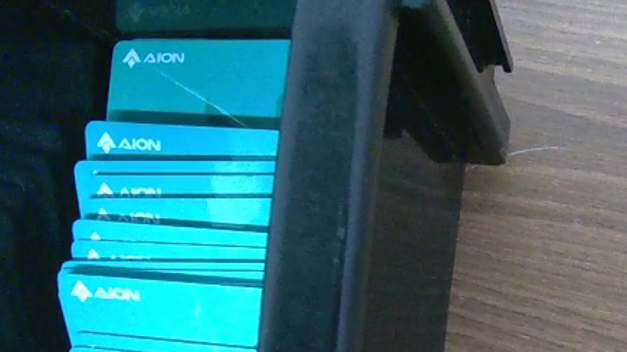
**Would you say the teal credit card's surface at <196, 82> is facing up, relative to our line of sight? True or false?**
true

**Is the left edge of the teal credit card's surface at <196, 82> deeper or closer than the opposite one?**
deeper

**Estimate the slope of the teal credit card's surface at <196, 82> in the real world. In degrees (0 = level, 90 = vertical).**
2 degrees

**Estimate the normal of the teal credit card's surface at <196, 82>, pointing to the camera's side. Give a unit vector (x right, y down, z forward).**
[-0.44, -0.29, -0.85]

